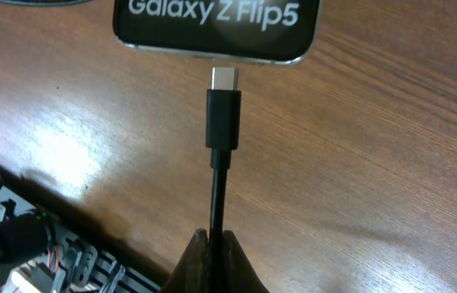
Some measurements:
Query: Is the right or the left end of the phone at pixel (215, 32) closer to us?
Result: Right
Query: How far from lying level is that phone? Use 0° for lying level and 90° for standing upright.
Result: 3 degrees
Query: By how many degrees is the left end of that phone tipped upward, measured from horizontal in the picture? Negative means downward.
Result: 3
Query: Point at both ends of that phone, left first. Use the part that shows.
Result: (113, 27) and (315, 38)
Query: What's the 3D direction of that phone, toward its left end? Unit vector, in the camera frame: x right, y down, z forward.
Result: [-0.98, -0.14, 0.16]
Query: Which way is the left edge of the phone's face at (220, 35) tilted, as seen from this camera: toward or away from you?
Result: Away
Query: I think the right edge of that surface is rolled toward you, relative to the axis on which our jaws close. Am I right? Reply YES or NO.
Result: YES
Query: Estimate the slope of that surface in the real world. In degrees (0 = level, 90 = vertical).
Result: 6 degrees
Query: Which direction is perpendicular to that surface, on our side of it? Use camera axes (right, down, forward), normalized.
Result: [-0.18, 0.16, -0.97]
